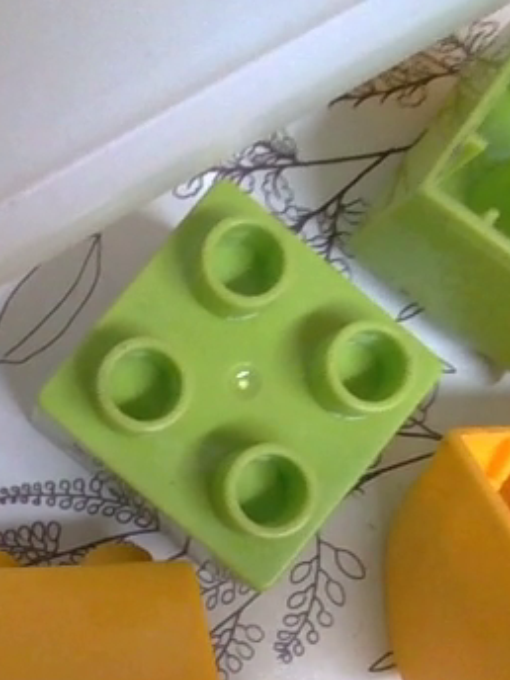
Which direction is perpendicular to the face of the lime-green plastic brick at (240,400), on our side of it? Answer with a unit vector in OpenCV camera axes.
[0.26, -0.17, -0.95]
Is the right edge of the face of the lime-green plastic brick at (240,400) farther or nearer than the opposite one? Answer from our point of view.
farther
